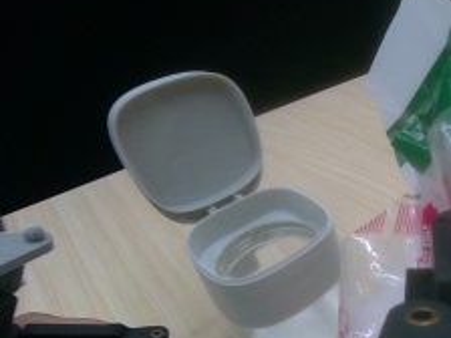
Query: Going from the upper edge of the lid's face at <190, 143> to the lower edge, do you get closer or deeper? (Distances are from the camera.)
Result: deeper
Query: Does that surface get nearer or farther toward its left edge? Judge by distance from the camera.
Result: nearer
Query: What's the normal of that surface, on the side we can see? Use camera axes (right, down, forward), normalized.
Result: x=0.42, y=0.27, z=-0.87
